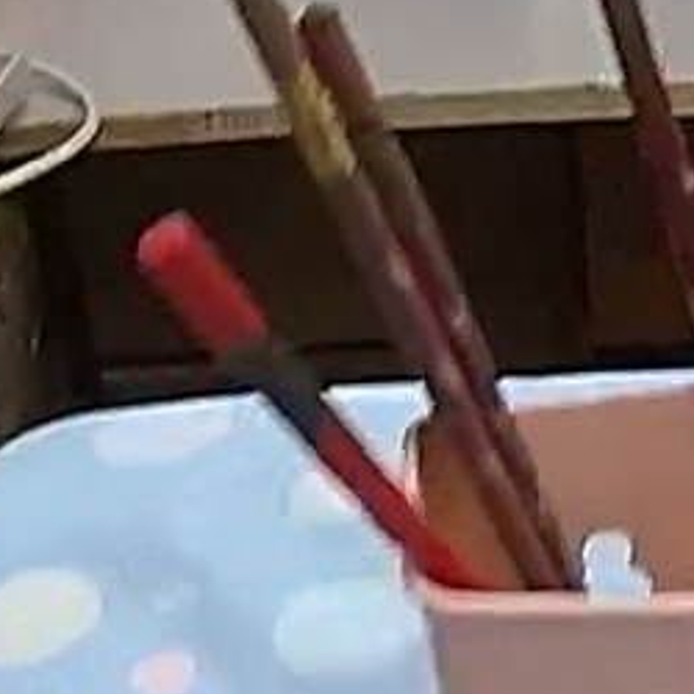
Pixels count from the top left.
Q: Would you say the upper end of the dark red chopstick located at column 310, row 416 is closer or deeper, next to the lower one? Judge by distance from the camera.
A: closer
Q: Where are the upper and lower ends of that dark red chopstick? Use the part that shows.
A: column 147, row 226 and column 475, row 604
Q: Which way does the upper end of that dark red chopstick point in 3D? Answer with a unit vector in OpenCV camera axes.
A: [-0.48, -0.60, -0.64]
